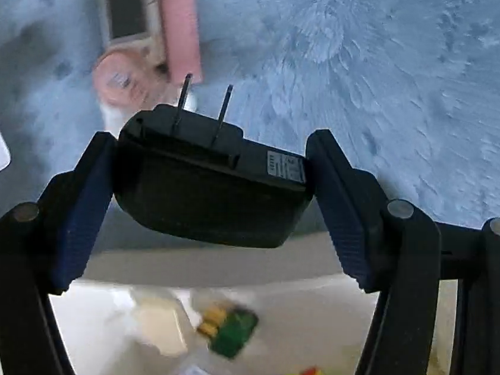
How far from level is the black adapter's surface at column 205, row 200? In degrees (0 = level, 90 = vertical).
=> 29 degrees.
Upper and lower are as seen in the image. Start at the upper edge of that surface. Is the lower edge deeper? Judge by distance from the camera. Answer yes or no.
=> Yes.
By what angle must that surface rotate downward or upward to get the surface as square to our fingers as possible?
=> Turn it up by 4 degrees.
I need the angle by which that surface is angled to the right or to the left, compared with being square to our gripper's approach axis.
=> Left by 4 degrees.
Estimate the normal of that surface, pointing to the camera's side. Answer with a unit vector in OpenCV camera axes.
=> [0.02, 0.66, -0.75]
